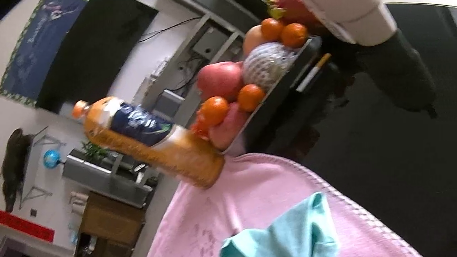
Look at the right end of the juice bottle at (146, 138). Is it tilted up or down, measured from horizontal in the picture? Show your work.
Ends: right (220, 172); left (74, 107)
Result: down
